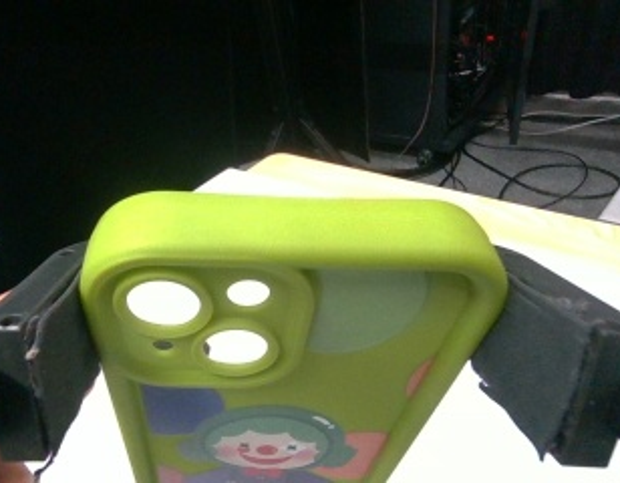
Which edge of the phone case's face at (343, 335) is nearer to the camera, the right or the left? The left edge
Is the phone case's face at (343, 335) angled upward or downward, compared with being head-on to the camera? Downward
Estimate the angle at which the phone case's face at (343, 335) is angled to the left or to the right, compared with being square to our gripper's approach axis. To the right by 1 degree
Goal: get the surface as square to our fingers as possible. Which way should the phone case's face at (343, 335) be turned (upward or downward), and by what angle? Turn it upward by 19 degrees
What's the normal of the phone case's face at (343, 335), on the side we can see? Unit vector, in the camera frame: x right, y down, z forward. x=0.15, y=0.60, z=-0.79
